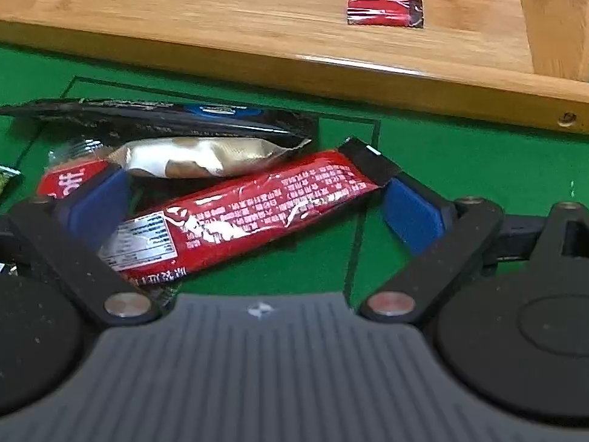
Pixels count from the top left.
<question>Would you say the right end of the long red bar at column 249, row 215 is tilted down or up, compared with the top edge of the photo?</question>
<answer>up</answer>
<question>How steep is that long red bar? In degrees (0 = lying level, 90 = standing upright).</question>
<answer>3°</answer>
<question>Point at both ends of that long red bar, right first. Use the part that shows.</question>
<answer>column 390, row 152 and column 105, row 268</answer>
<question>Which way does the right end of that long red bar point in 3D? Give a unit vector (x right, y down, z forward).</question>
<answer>[0.90, -0.40, 0.19]</answer>
